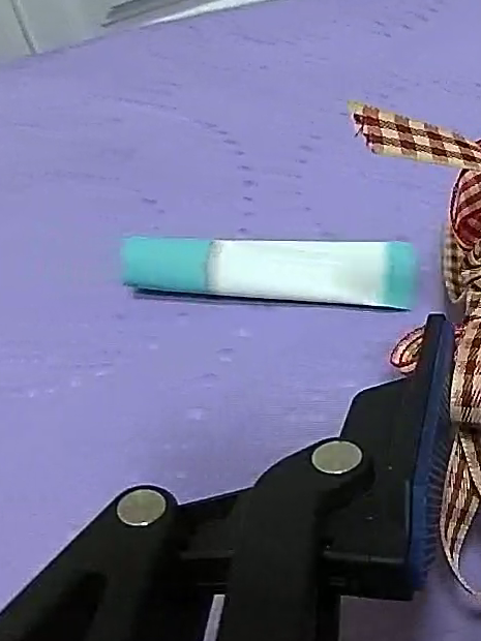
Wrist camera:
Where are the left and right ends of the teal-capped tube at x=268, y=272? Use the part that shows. x=119, y=263 and x=419, y=276
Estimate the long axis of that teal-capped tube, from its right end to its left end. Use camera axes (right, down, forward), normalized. x=-0.98, y=-0.03, z=0.21
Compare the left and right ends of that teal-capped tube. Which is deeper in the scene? left
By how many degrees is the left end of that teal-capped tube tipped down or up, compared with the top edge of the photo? up by 2 degrees
